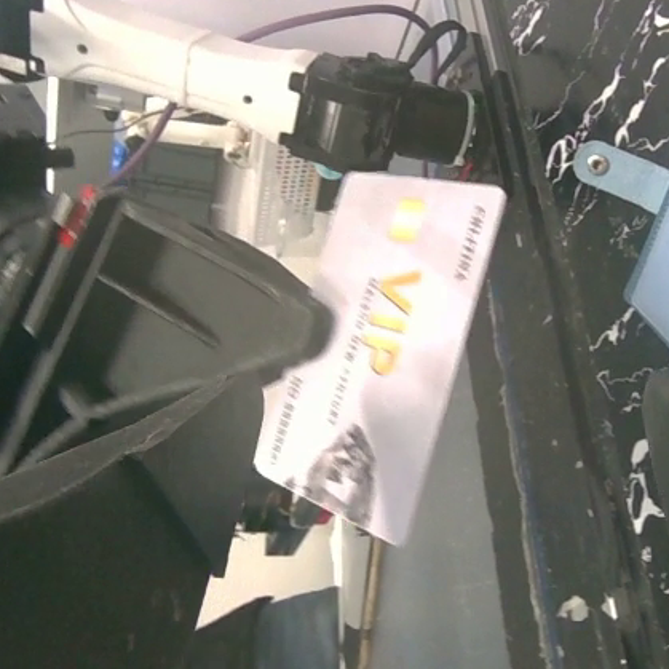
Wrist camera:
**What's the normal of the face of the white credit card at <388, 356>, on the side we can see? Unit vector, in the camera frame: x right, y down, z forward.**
(-0.68, -0.19, -0.71)

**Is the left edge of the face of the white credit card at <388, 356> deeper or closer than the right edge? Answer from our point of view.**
deeper

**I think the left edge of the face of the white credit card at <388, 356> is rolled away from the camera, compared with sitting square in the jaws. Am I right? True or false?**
true

